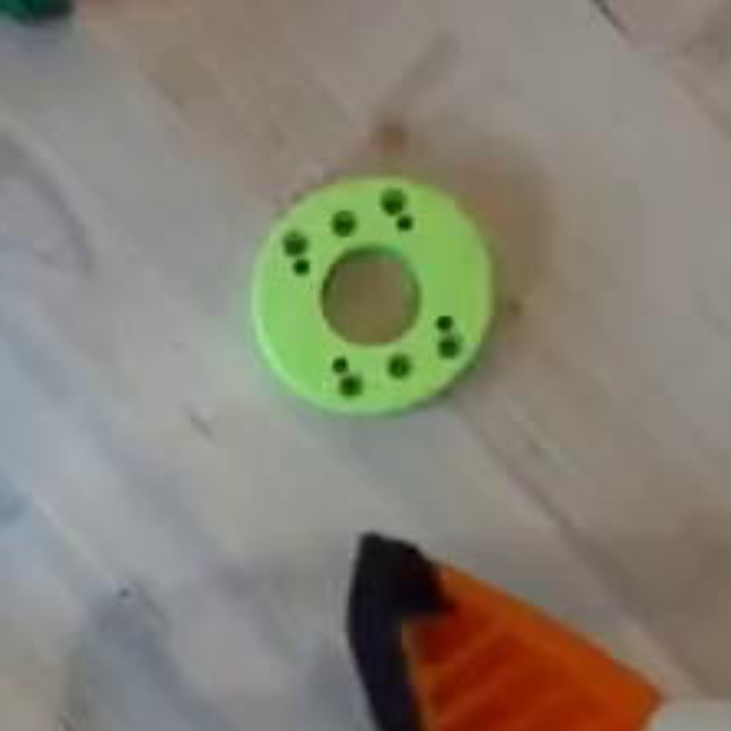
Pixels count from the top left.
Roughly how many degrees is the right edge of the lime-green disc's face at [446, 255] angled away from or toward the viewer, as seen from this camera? away by 7 deg
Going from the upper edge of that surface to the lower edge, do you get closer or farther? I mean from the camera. closer
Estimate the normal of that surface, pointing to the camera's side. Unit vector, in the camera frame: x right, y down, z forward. x=0.07, y=-0.16, z=-0.98
